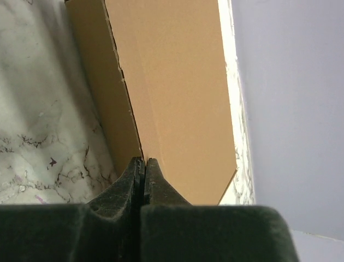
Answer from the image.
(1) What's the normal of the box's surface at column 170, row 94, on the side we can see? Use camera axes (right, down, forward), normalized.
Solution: (0.86, 0.03, -0.51)
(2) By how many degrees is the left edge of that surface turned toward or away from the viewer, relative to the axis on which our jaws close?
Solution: 55° toward
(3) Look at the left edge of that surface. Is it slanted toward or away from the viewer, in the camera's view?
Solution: toward
